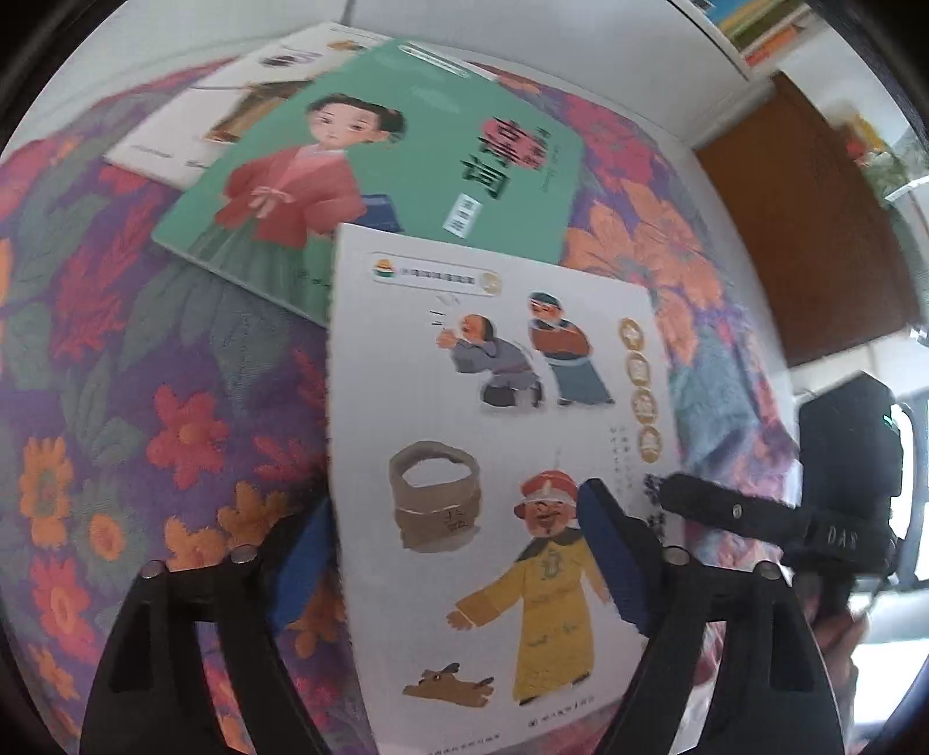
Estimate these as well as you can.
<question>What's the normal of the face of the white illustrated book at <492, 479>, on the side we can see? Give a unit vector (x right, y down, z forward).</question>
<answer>(0.39, -0.25, -0.89)</answer>
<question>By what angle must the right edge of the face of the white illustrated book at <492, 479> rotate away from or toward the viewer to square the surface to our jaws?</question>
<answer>Turn it toward the viewer by 22 deg</answer>
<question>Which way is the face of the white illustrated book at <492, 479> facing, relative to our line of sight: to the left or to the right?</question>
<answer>To the right</answer>
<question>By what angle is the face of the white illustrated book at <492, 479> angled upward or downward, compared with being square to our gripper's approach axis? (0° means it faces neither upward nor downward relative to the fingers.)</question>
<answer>Upward by 29 deg</answer>
